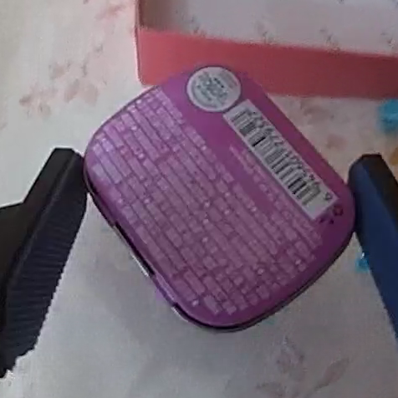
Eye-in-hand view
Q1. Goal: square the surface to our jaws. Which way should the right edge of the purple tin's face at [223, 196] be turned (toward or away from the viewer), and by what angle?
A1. Turn it 2° away from the viewer.

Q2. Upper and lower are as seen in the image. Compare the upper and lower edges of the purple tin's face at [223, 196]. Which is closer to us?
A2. Lower.

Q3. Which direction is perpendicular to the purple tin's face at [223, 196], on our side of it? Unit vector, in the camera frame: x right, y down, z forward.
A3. [-0.05, -0.26, -0.97]

